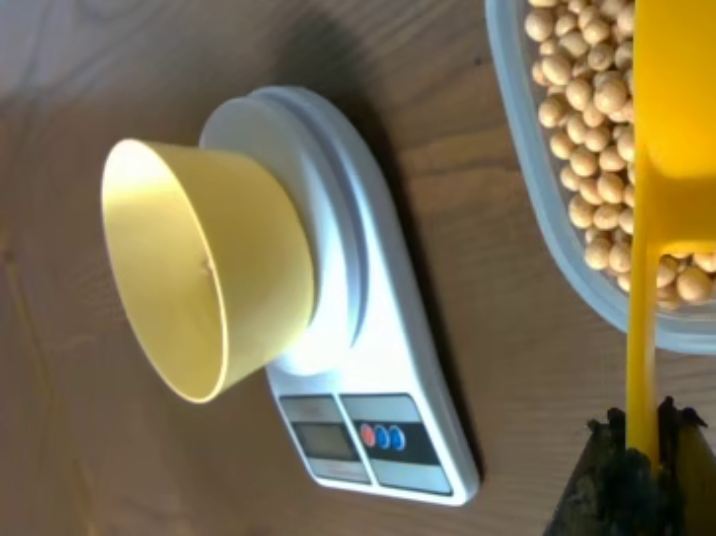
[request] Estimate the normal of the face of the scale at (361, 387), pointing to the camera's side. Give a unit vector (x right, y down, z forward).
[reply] x=-0.80, y=0.33, z=-0.50
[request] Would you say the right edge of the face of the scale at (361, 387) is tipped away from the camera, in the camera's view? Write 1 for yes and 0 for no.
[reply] 0
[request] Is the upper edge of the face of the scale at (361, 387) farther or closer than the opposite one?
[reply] Closer.
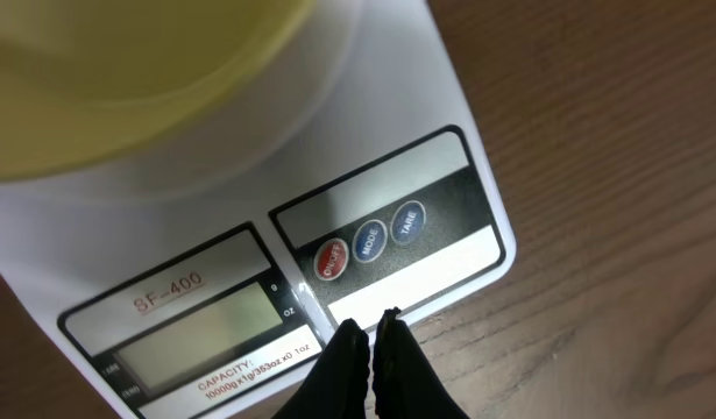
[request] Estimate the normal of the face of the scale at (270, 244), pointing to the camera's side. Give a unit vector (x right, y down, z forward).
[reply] x=0.13, y=0.24, z=-0.96
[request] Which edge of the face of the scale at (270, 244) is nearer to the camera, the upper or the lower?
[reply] Upper.
